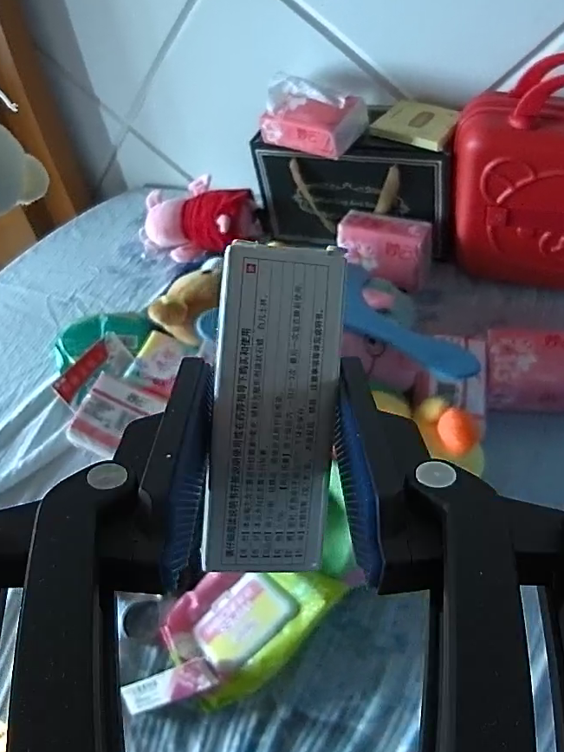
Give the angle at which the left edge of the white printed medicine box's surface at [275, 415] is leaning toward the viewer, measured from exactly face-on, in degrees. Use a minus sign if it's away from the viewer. 5
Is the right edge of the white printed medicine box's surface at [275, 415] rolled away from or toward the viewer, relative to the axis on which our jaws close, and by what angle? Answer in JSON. {"direction": "away", "degrees": 4}
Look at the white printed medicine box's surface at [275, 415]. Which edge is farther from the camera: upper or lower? Lower
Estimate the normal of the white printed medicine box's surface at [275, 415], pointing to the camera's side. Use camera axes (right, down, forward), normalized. (0.10, 0.15, -0.98)
